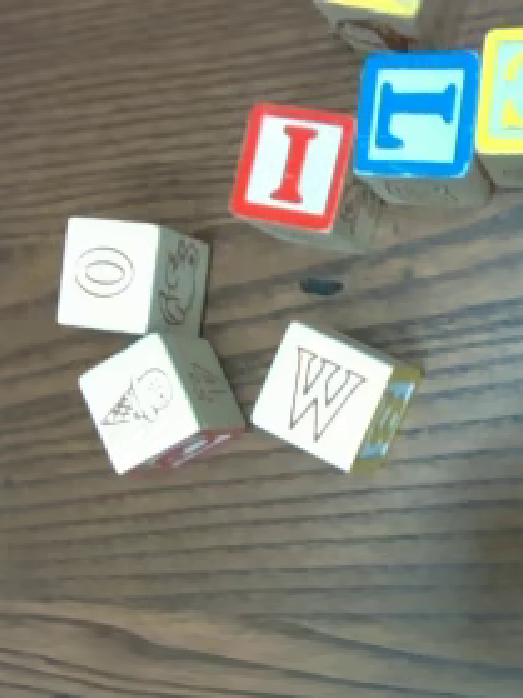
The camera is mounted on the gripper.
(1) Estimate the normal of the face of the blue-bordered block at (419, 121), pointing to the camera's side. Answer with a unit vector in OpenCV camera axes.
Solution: [-0.43, -0.09, -0.90]
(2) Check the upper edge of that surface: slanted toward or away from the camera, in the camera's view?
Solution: Away
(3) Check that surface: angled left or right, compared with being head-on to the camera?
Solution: Left
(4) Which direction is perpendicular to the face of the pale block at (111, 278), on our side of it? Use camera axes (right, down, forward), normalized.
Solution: [-0.42, -0.09, -0.90]
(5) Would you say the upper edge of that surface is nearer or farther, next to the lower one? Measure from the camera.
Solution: Farther
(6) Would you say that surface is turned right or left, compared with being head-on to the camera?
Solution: Left
